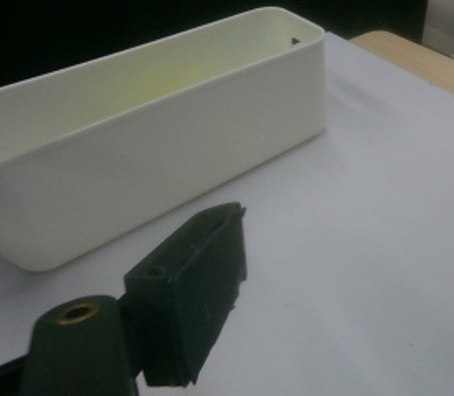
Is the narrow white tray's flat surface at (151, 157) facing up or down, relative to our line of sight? down
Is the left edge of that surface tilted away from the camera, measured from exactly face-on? no
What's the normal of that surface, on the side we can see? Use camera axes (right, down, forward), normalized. [0.44, 0.57, -0.69]
